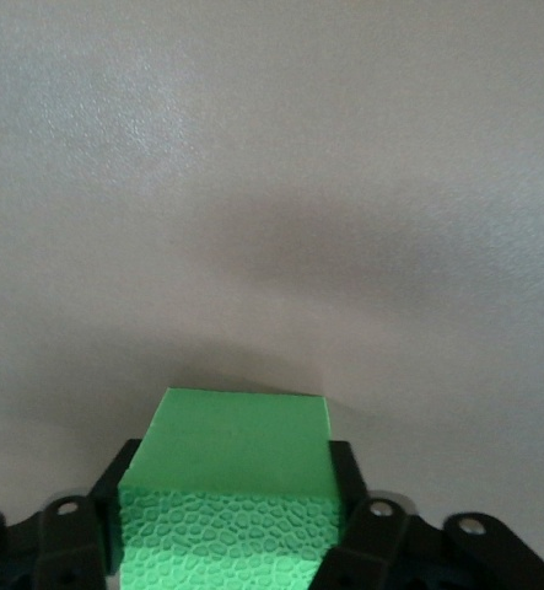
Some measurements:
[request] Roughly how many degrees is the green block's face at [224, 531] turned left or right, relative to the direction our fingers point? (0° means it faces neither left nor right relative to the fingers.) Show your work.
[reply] Normal (right, down, forward): (0.00, 0.09, -1.00)
Fingers: (-0.01, -0.08, 1.00)
Result: 0°
